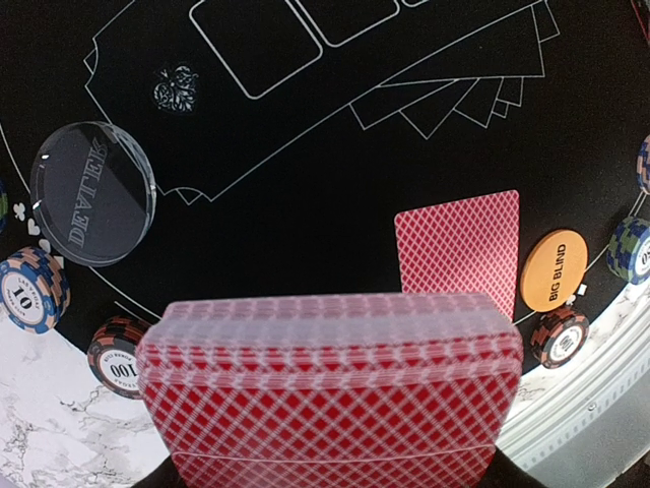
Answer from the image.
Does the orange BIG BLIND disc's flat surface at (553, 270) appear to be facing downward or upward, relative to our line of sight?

Down.

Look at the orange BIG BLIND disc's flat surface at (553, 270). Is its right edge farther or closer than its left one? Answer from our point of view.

Farther.

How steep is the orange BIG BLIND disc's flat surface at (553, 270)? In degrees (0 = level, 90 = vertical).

2°.

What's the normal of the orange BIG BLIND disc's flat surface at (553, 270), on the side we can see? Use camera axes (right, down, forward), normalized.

(0.08, 0.34, -0.94)

